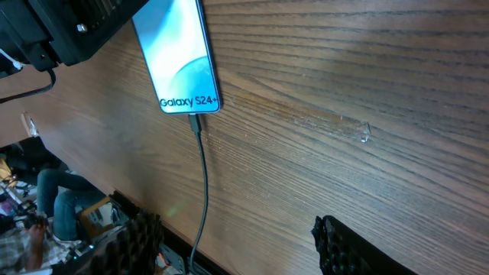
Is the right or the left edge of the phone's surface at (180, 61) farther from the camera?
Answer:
The left edge.
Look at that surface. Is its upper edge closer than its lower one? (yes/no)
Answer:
Yes.
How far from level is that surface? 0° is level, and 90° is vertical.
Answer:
7°.
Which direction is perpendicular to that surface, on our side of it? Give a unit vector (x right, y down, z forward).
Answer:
x=-0.46, y=0.44, z=-0.77
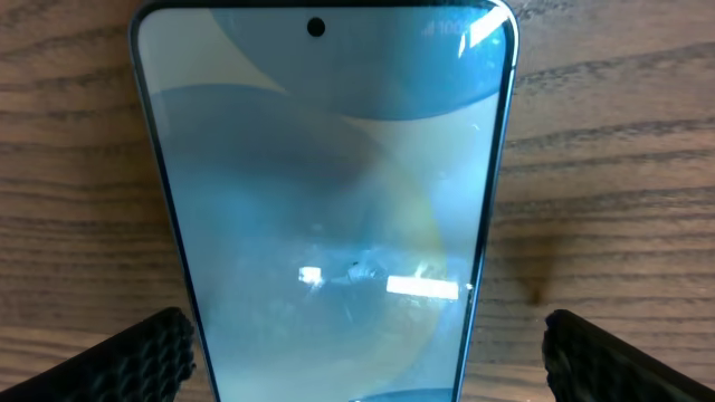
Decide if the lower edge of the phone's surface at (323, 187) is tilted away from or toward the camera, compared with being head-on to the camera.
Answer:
Away from the camera.
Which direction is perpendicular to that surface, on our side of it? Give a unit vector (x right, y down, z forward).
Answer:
x=-0.02, y=0.41, z=-0.91
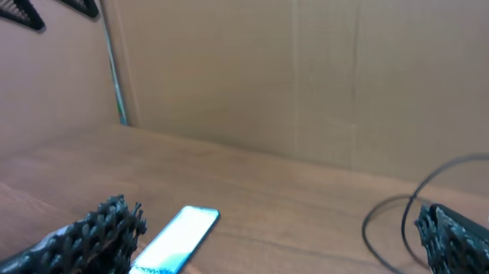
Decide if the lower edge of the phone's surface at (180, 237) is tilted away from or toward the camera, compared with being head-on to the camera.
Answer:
Toward the camera.
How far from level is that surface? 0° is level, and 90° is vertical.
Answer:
1°.
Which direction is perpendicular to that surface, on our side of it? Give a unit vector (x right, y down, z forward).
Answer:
x=-0.09, y=-0.92, z=-0.38
